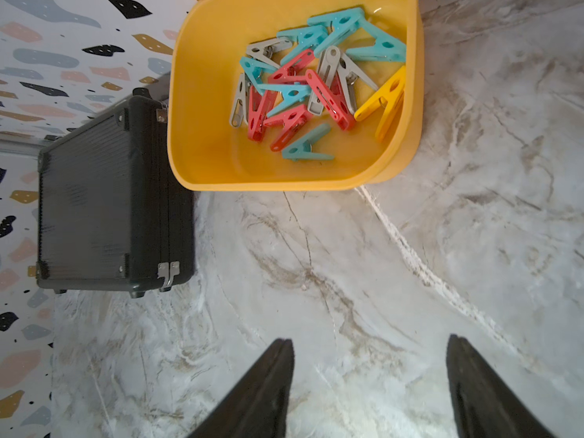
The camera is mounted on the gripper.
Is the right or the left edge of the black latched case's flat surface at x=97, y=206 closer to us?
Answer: The right edge
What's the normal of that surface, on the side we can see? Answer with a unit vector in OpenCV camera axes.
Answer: (-0.68, 0.01, -0.73)
